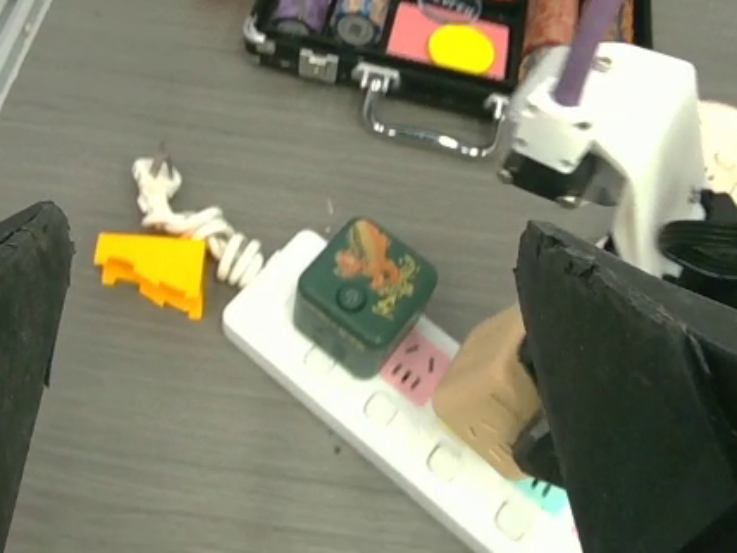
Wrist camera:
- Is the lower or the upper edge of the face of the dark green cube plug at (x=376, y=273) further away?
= upper
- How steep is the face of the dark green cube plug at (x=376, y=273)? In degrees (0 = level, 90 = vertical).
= 2 degrees
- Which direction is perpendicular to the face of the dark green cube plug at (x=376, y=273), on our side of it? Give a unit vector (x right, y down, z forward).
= x=0.14, y=-0.38, z=-0.91
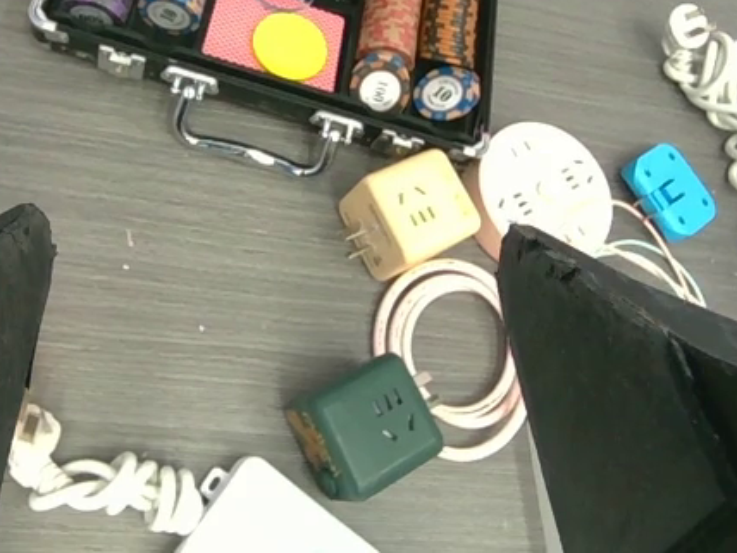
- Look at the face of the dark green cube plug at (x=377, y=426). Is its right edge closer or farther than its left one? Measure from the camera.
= farther
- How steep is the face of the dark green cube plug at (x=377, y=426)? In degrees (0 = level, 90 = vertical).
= 2 degrees
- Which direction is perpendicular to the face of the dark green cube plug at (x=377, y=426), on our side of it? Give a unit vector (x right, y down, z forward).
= x=0.33, y=-0.24, z=-0.91
